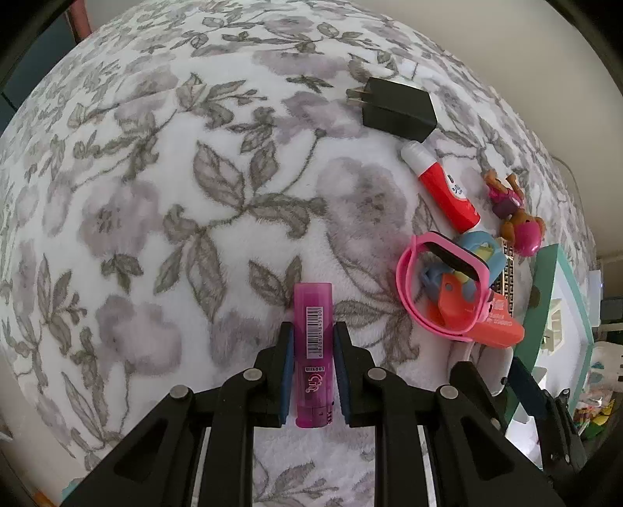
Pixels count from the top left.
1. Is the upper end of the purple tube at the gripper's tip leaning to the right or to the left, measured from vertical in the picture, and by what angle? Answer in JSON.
{"direction": "left", "degrees": 1}
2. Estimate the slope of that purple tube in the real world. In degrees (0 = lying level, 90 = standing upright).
1°
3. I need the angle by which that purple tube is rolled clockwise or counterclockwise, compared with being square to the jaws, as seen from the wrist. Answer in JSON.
{"direction": "CCW", "degrees": 2}
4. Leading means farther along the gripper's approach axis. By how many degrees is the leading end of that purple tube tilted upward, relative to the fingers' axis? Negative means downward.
68
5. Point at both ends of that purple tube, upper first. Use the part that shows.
(311, 283) and (314, 427)
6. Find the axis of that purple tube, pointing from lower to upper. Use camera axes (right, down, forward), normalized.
(-0.02, -0.99, 0.17)
